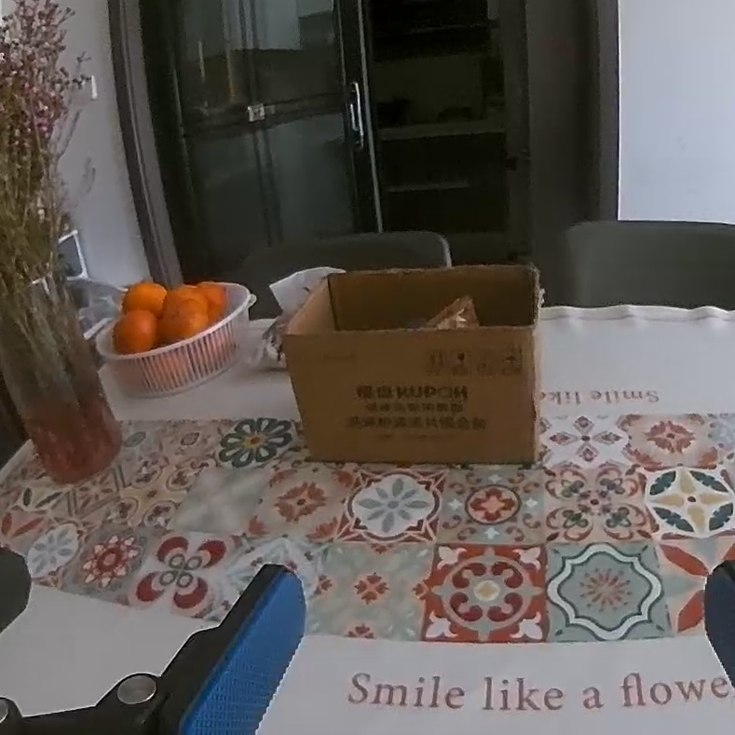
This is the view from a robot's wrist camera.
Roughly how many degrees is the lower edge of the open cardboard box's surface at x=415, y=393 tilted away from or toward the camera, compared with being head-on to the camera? 34° away
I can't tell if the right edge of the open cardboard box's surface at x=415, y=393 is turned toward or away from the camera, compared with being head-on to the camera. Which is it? Toward
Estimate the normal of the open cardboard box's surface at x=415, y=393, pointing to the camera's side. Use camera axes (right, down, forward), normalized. x=-0.25, y=0.51, z=-0.82
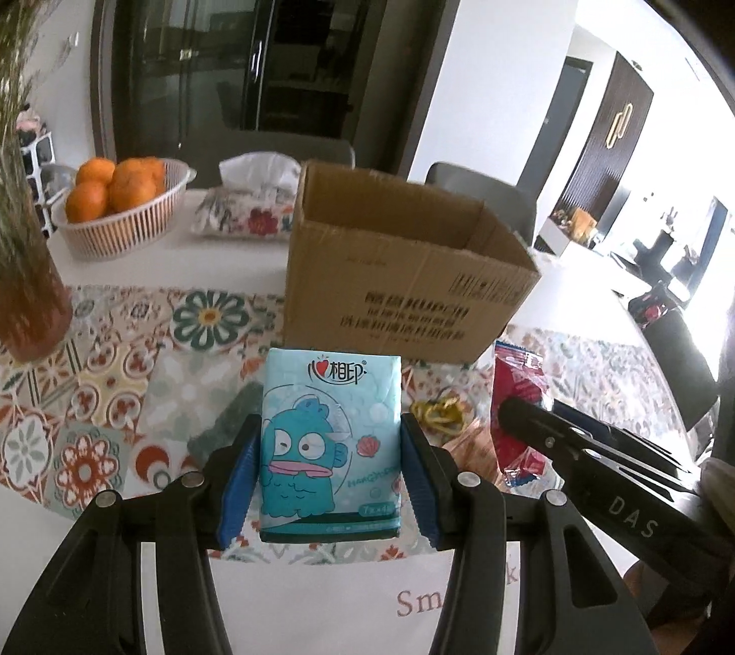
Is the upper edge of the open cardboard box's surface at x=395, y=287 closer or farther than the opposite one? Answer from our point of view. Closer
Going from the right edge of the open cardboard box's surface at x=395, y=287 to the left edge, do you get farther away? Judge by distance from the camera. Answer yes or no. No
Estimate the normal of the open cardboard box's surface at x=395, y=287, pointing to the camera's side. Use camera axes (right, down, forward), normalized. x=0.07, y=0.76, z=-0.64
